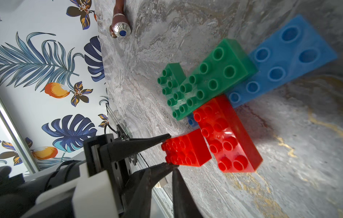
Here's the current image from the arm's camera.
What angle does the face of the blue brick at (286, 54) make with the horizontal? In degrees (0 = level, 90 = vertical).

5°

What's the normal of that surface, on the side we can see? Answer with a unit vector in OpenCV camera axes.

[-0.73, 0.33, -0.60]

